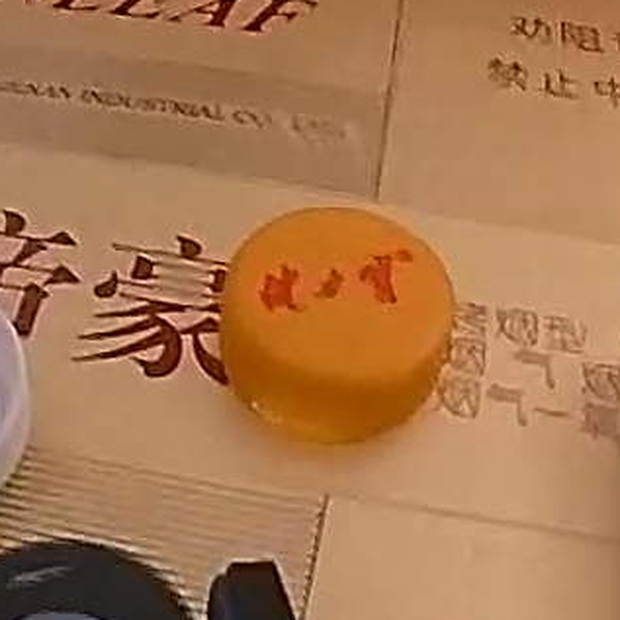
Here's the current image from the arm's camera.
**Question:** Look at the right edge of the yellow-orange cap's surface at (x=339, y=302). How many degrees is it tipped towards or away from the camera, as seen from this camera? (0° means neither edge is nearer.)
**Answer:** 7 deg away from the camera

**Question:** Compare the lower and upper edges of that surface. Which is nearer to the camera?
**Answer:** The lower edge

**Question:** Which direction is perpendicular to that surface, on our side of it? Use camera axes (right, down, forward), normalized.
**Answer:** [0.08, -0.51, -0.86]

